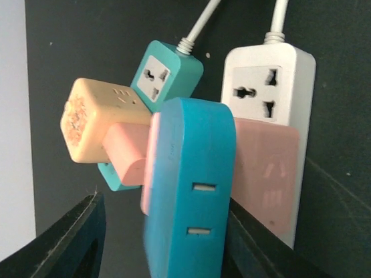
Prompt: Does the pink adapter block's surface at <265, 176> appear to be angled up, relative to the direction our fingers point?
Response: yes

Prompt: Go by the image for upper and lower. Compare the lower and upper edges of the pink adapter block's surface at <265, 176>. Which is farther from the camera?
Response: the lower edge

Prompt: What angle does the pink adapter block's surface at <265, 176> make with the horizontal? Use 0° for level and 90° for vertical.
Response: 76 deg

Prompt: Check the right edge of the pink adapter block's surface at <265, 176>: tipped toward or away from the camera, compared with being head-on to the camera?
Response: away from the camera

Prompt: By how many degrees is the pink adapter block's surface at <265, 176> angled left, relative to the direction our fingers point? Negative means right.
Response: -31

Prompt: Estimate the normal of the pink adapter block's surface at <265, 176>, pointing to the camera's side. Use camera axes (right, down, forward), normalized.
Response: (0.57, 0.14, -0.81)

